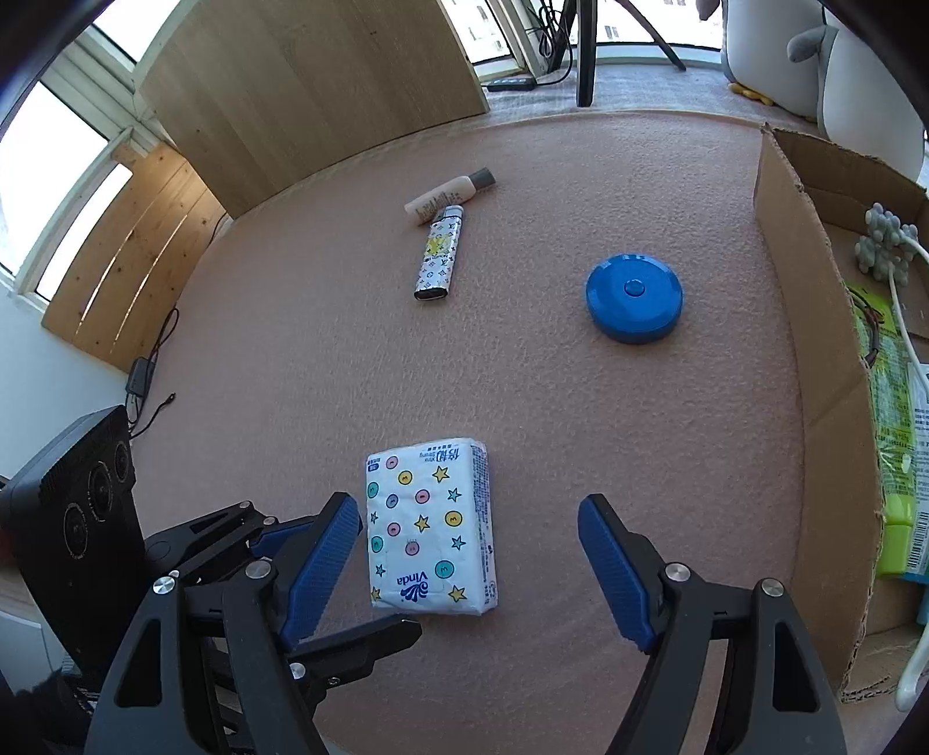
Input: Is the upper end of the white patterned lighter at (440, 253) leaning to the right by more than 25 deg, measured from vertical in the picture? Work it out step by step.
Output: Ends: upper (452, 203); lower (428, 303)
Result: No.
